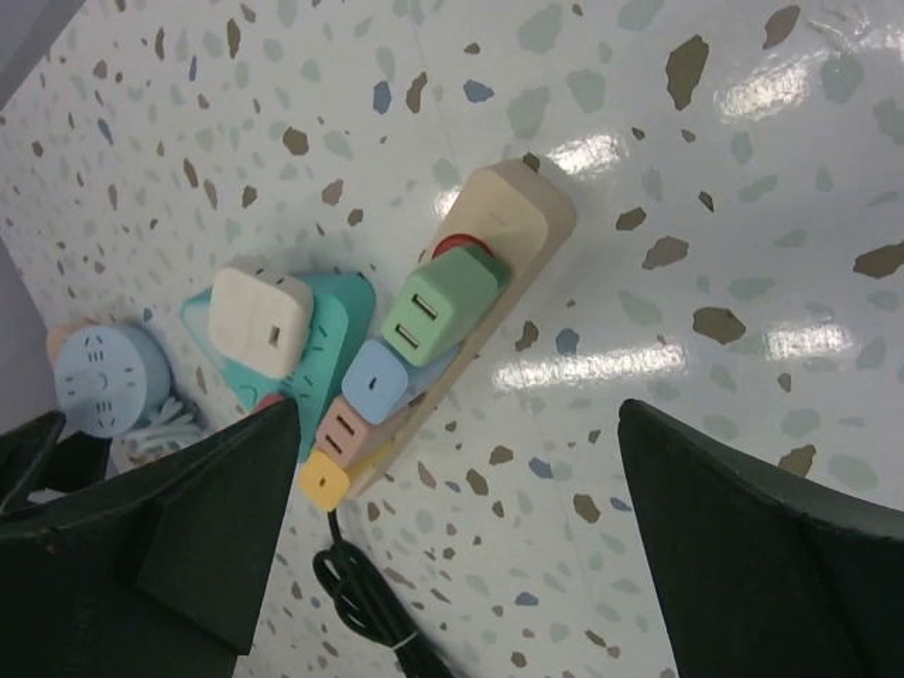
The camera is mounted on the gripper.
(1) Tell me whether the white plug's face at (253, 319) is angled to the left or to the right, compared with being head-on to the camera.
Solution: left
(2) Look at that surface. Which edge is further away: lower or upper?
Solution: lower
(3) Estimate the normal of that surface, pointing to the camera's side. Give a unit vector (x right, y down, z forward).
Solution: (-0.24, 0.51, -0.82)
